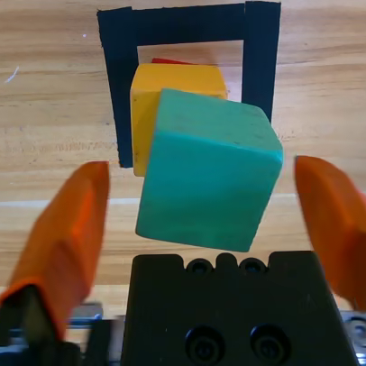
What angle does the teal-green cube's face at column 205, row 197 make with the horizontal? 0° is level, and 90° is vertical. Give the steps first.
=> Normal (right, down, forward): (-0.03, 0.57, -0.82)
Up: (-0.01, 0.56, -0.83)
Result: 1°
